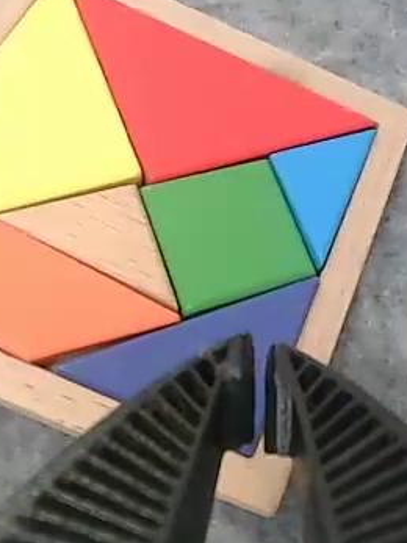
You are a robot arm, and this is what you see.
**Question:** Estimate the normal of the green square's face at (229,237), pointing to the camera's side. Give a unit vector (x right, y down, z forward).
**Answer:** x=0.09, y=-0.36, z=-0.93

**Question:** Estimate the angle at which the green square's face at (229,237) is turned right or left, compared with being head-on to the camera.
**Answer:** 8 deg right

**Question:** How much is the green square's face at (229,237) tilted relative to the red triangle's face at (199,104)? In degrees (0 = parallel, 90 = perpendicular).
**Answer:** 1 deg

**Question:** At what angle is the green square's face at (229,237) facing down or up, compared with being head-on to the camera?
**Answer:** 24 deg up

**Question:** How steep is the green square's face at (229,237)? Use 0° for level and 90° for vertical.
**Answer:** 1 deg

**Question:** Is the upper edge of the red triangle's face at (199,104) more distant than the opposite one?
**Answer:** yes

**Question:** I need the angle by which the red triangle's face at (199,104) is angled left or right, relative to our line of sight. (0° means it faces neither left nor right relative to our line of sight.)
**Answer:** 6 deg right

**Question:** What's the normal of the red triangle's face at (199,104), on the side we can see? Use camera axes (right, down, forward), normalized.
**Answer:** x=0.09, y=-0.34, z=-0.93

